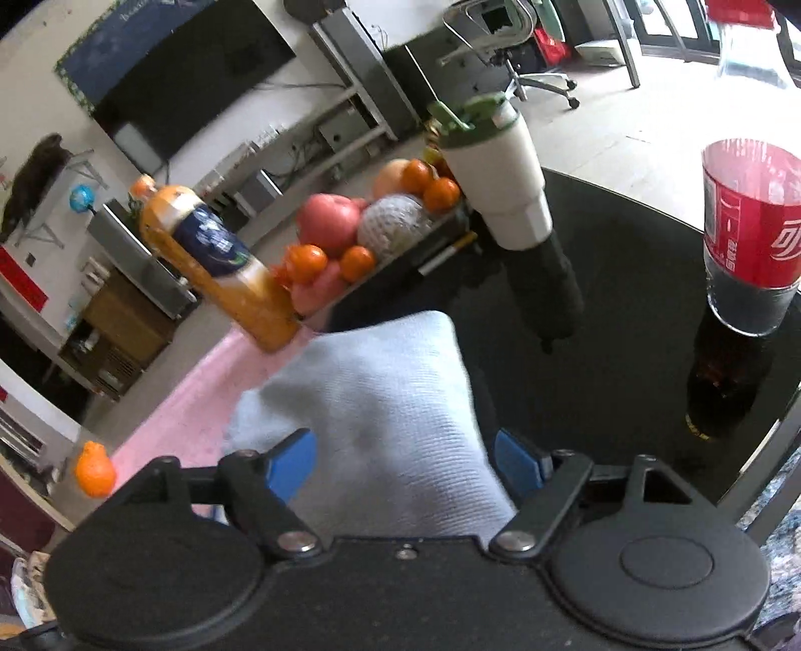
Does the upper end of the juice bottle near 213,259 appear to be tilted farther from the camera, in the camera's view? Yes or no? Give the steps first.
Ends: upper 138,179; lower 292,337
Axis, lower to upper (right, down, forward): x=-0.52, y=-0.63, z=-0.58
Result: no
